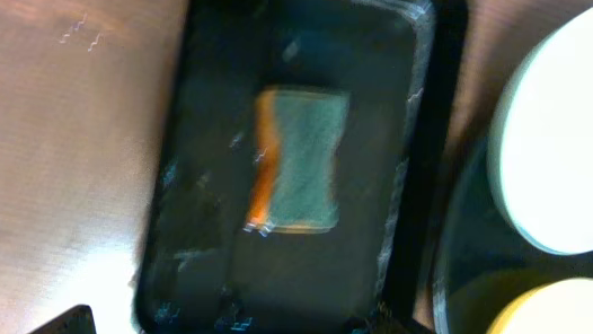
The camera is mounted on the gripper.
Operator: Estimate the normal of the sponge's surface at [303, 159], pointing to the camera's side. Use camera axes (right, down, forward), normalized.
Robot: [0.25, 0.03, -0.97]
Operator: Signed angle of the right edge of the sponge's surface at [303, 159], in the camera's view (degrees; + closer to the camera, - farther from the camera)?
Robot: -16
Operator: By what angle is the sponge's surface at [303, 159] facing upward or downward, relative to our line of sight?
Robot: Down by 1°.
